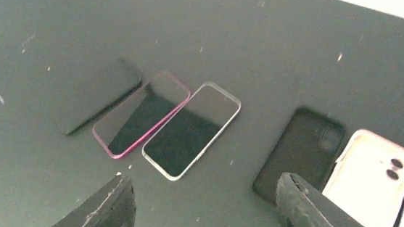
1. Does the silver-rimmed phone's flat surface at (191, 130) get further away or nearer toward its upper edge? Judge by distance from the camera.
Further away
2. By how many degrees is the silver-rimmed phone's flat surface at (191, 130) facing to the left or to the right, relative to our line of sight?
8 degrees left
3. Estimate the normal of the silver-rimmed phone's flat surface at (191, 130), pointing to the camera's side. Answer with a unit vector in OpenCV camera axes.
[-0.10, -0.47, -0.88]
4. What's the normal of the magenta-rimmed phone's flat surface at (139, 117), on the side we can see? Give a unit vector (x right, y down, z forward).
[-0.11, -0.48, -0.87]
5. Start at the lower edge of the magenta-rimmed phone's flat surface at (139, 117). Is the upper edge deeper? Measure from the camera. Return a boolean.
True
